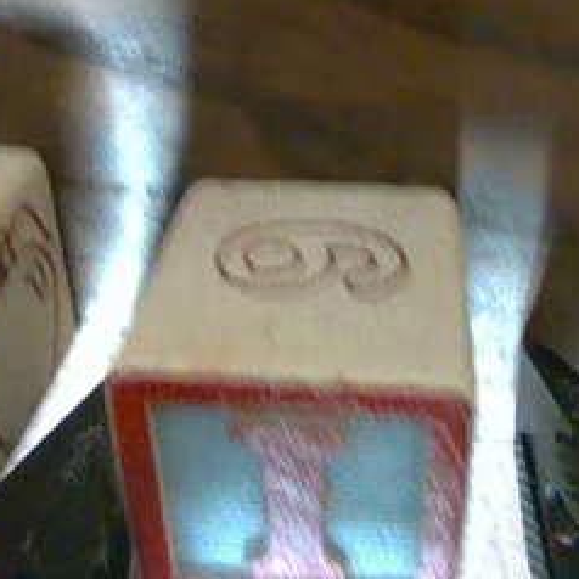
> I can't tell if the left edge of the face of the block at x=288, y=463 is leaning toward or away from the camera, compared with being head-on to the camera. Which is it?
away
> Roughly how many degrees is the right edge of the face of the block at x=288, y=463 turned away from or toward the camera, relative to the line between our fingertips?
5° toward
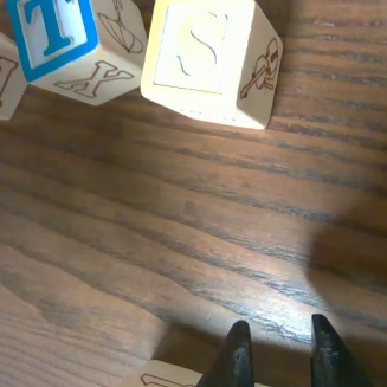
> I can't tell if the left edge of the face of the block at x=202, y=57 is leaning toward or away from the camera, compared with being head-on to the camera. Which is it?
away
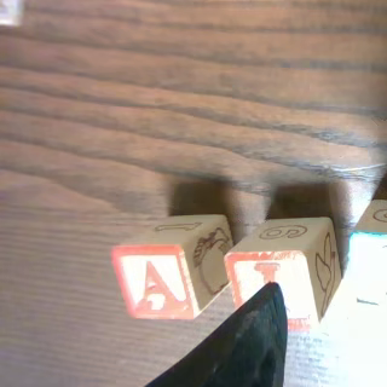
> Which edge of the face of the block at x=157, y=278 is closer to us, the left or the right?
right
